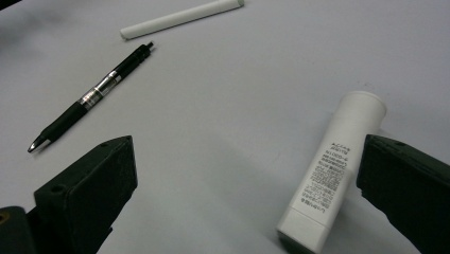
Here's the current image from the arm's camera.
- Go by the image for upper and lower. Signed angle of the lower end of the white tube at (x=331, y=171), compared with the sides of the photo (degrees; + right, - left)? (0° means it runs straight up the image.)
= -26
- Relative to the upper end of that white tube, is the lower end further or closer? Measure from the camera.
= Closer
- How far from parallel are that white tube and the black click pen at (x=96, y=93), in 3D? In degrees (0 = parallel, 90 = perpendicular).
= 3 deg
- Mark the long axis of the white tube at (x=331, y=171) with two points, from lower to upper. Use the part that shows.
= (x=293, y=247) and (x=369, y=93)
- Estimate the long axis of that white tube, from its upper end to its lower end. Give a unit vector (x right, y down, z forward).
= (-0.56, 0.75, -0.35)
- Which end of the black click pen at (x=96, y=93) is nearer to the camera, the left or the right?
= The left end
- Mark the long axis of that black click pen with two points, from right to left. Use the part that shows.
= (x=153, y=43) and (x=30, y=152)
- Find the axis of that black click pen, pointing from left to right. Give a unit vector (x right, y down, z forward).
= (0.55, -0.74, 0.40)
